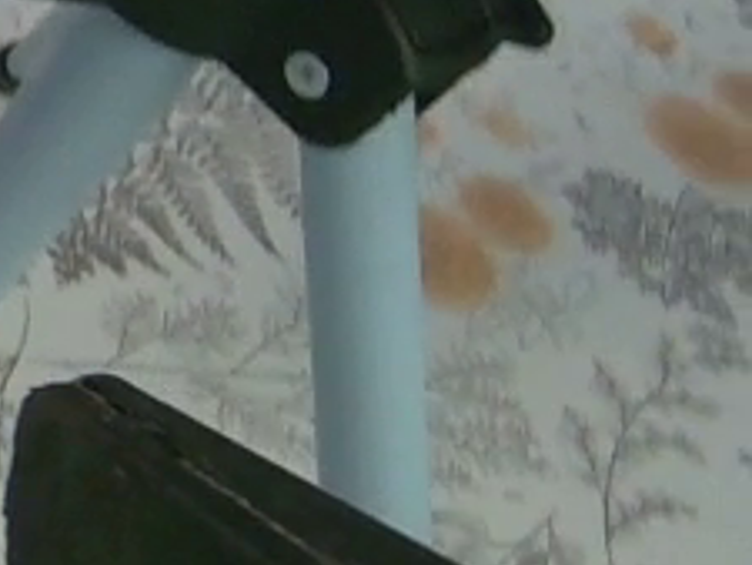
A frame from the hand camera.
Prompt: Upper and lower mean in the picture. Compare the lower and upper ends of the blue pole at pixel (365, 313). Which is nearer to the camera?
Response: the upper end

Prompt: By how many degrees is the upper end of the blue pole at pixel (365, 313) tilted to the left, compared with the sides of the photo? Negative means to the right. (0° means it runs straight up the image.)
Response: 3

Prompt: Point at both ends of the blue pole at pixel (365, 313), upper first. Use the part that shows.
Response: (354, 107) and (377, 532)

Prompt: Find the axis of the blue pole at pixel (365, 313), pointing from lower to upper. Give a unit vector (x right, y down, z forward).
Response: x=0.01, y=-0.83, z=-0.55

